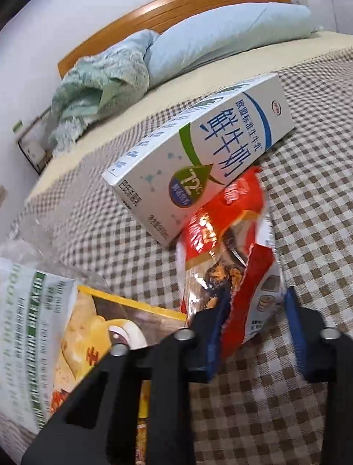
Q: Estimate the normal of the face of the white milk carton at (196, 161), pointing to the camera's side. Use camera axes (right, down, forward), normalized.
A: x=0.37, y=0.26, z=-0.89
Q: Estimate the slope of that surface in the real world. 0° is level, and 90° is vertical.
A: 74 degrees
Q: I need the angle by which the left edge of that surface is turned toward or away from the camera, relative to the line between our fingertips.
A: Toward by 42 degrees
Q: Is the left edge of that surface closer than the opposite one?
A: Yep
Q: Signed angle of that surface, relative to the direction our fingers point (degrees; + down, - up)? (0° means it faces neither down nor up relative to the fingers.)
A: 7
